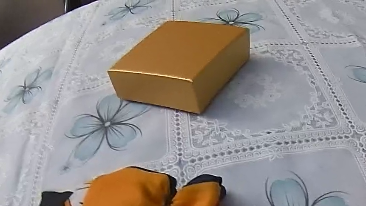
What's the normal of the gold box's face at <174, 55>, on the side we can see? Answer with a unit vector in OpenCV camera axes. [-0.21, -0.73, -0.65]
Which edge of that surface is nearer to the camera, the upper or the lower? the lower edge
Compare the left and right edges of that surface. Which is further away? the left edge
